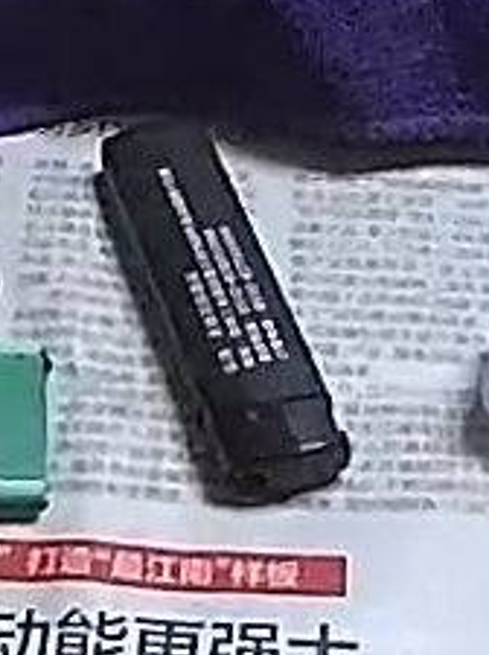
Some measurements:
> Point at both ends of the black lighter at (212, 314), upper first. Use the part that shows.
(133, 123) and (290, 506)
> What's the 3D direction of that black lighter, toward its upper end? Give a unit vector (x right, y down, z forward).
[-0.33, -0.78, 0.54]
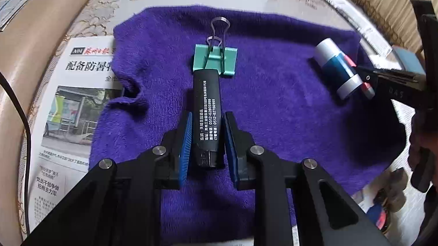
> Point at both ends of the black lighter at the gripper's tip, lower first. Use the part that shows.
(209, 167) and (205, 68)
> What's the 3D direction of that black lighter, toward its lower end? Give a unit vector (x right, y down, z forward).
[0.07, 0.95, -0.30]
